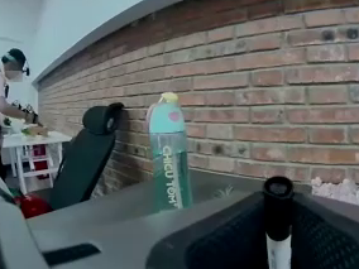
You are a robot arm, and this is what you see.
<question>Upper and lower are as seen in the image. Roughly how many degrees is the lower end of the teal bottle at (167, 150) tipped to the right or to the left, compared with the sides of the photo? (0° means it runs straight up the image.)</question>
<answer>To the right by 5 degrees.</answer>
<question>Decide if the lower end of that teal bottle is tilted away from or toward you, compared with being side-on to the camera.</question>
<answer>Away from me.</answer>
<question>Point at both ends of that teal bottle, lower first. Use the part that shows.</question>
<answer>(175, 209) and (165, 92)</answer>
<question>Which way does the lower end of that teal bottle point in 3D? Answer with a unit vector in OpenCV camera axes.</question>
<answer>(0.06, 1.00, 0.07)</answer>
